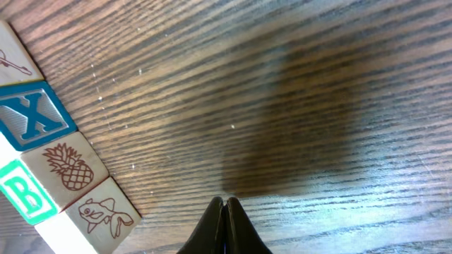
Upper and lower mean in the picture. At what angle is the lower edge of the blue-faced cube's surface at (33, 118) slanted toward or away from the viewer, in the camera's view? toward by 26°
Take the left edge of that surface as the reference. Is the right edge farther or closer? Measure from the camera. farther
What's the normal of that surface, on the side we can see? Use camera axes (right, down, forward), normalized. (0.81, -0.40, -0.43)
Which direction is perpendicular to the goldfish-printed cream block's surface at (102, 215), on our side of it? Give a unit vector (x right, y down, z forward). (0.81, -0.40, -0.43)
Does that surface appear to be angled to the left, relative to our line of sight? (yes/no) no
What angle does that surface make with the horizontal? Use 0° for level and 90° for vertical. 90°
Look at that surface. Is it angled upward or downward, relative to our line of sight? up
